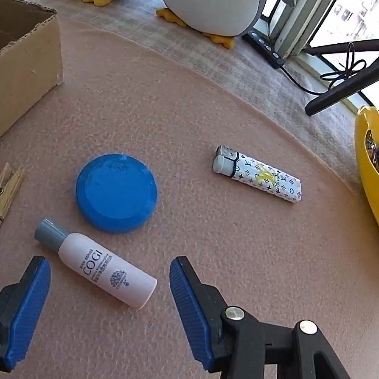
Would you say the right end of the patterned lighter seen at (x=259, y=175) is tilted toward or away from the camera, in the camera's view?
away from the camera
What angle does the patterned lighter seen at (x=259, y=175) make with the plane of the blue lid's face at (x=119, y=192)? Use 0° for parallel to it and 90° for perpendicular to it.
1°
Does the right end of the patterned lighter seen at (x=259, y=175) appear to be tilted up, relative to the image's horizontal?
no
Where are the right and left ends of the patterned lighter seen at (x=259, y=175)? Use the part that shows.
(x=302, y=195) and (x=214, y=157)
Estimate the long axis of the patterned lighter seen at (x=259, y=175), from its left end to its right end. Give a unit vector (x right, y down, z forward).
(0.92, 0.32, 0.22)
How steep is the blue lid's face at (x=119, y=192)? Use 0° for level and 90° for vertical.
2°
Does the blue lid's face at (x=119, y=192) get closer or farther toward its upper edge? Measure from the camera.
farther
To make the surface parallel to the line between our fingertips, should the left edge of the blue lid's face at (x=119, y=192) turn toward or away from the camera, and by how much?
turn it 5° away from the camera
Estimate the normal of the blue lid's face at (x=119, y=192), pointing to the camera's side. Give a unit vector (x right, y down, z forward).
(0.36, -0.39, -0.85)
